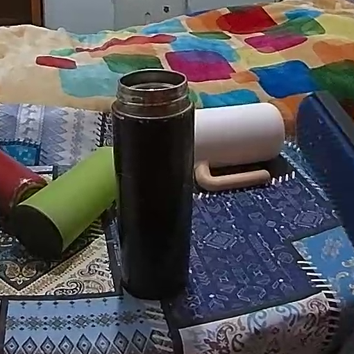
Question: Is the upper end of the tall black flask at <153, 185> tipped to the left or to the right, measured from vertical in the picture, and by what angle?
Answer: 0 degrees

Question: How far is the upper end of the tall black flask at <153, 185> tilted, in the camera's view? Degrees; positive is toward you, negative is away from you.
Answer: 33

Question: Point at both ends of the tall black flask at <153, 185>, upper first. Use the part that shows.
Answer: <153, 69> and <152, 298>

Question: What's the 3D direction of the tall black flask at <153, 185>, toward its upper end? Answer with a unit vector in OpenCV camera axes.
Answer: x=0.01, y=-0.88, z=-0.48

